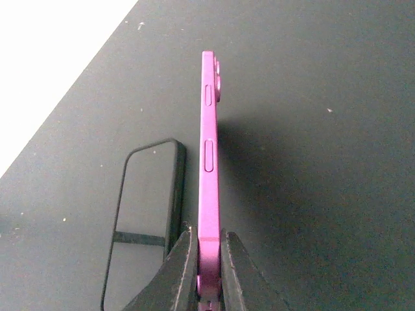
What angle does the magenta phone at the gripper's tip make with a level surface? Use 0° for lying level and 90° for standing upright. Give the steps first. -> Ends: upper (x=207, y=51); lower (x=210, y=310)
Axis, lower to upper (right, down, forward): [0.00, -0.81, 0.59]
Up: [-0.61, -0.32, -0.73]
Result: 10°
